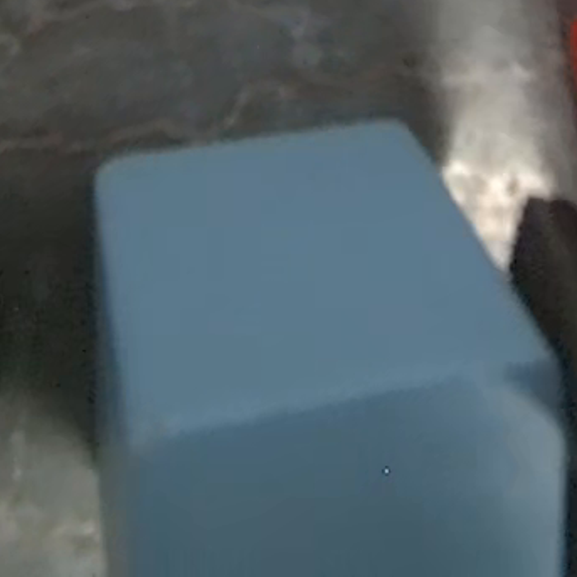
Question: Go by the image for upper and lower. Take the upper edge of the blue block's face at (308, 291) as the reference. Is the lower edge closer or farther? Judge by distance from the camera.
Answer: Closer.

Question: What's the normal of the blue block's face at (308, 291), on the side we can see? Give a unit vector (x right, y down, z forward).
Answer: x=-0.01, y=-0.79, z=-0.62

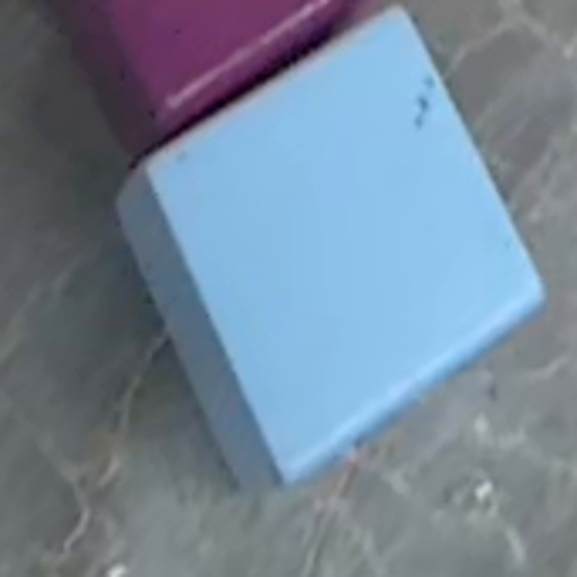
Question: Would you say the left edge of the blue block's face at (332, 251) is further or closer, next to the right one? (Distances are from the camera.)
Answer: Closer.

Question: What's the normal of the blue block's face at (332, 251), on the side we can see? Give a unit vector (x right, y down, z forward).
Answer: x=0.16, y=-0.08, z=-0.98

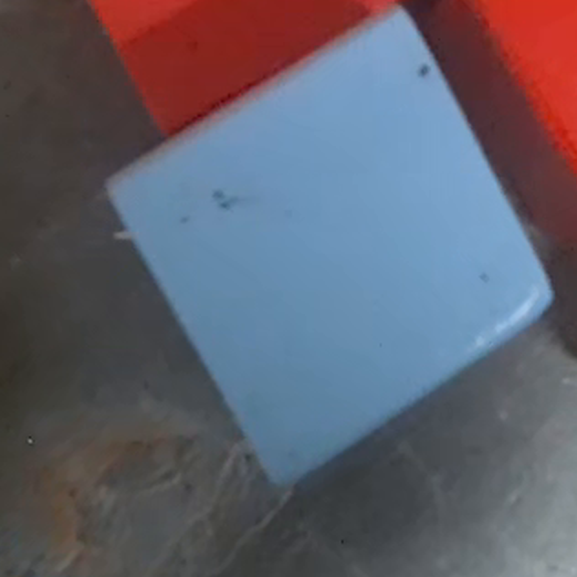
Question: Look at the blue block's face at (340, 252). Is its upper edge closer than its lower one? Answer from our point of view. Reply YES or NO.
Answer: YES

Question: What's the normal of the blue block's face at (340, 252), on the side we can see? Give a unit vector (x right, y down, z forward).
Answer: x=0.08, y=0.17, z=-0.98

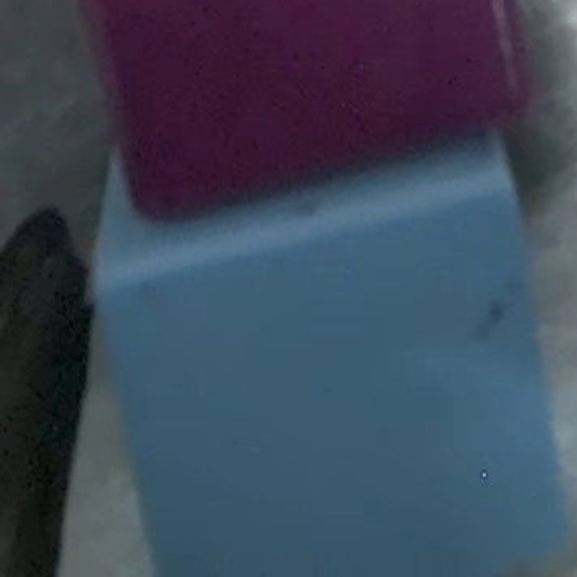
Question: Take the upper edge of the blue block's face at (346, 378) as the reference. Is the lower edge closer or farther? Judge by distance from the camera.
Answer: Farther.

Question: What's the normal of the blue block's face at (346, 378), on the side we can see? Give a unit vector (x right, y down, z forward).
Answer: x=0.06, y=0.60, z=-0.80

